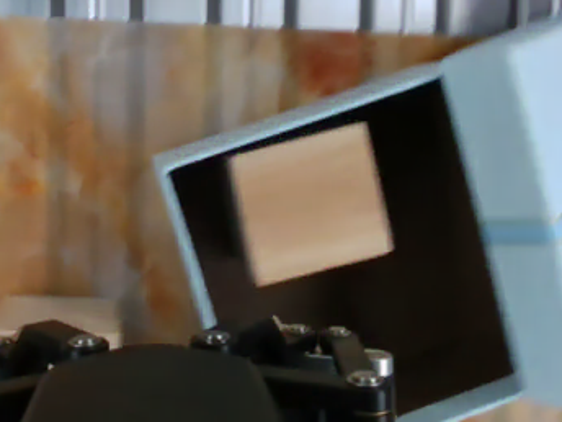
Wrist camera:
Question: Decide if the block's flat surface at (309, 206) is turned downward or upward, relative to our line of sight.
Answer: down

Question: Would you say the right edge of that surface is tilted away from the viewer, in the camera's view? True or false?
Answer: true

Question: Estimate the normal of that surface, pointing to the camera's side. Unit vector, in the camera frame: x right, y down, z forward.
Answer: (0.21, 0.16, -0.97)

